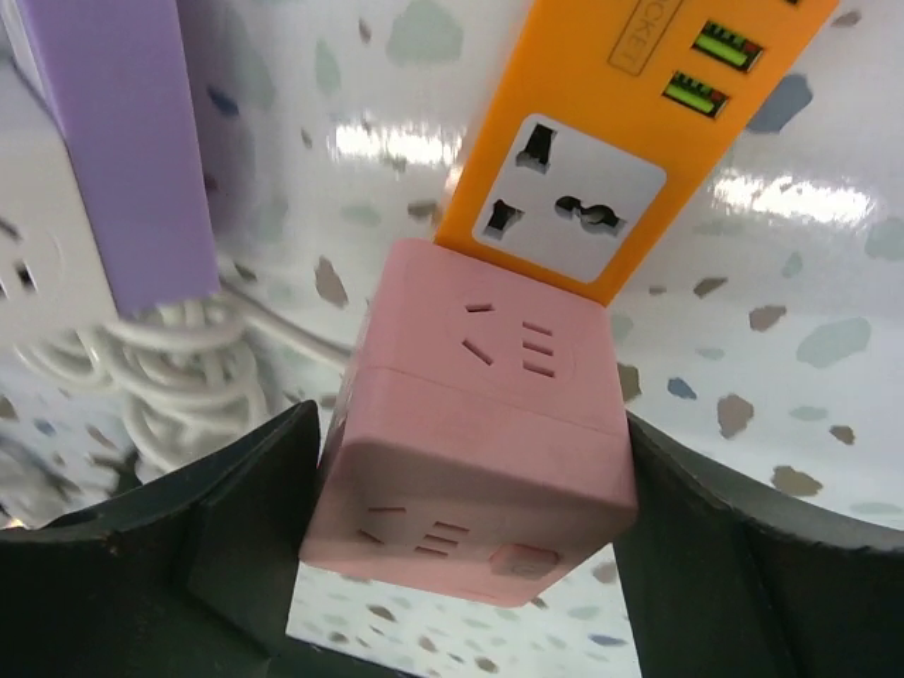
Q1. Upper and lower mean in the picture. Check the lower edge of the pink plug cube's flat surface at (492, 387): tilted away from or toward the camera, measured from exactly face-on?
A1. toward

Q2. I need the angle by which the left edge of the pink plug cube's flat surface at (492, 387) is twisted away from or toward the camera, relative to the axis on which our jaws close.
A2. toward by 20 deg

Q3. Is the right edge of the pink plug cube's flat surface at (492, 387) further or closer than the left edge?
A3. further

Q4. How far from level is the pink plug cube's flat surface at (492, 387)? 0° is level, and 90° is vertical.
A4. 85 deg

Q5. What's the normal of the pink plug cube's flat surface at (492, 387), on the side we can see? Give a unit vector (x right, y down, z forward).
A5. (0.32, -0.63, -0.70)

